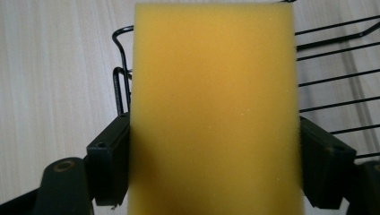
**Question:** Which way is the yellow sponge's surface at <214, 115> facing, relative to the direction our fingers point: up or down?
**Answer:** up

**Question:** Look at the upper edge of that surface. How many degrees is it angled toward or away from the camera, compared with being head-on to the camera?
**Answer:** away from the camera by 1 degree

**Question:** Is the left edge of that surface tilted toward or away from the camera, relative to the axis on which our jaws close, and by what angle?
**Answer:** away from the camera by 1 degree

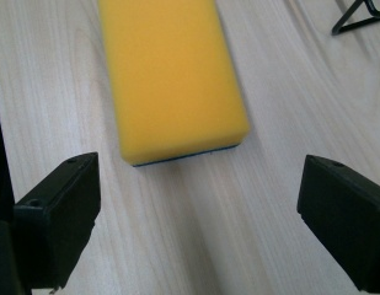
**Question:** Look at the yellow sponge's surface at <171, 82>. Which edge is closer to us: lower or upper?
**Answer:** the lower edge

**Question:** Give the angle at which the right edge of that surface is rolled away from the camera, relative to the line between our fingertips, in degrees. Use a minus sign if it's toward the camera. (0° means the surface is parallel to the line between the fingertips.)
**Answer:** -1

